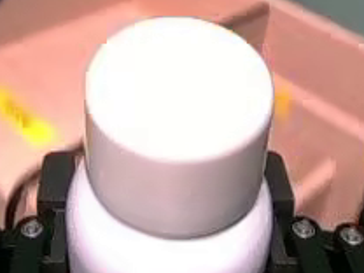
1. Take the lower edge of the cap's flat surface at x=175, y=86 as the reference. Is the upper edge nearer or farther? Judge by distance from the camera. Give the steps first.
Normal (right, down, forward): x=0.03, y=-0.63, z=-0.78
Result: Farther.
